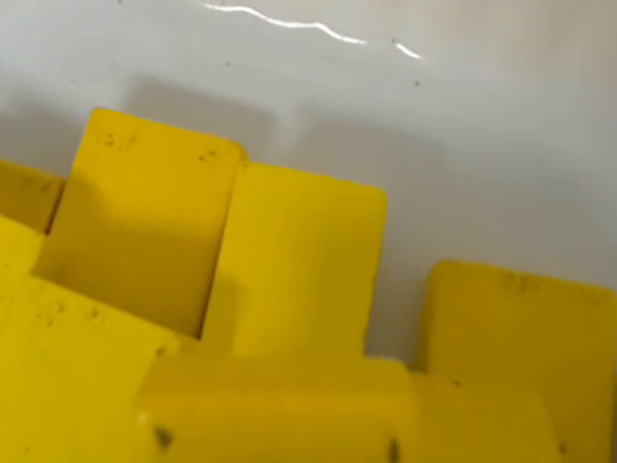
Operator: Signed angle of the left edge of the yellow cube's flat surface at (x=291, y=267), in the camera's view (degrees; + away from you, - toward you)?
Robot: 4
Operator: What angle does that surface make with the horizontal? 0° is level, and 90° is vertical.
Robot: 3°
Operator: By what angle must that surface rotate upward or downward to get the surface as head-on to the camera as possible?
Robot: Turn it down by 11°
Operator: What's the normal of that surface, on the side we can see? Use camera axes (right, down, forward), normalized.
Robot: (-0.05, -0.23, -0.97)
